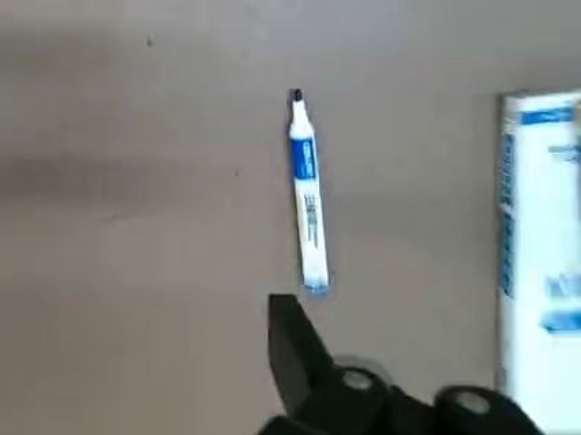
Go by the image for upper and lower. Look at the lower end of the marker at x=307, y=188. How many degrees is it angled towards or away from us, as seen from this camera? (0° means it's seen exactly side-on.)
away by 17 deg
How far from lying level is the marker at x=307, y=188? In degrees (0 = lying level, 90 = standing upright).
2 deg
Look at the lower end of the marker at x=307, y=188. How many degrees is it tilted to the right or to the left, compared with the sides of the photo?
right by 6 deg
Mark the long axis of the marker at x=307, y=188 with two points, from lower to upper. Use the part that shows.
x=318, y=293 and x=297, y=89
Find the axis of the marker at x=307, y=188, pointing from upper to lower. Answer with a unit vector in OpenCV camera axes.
(0.08, 0.94, 0.33)
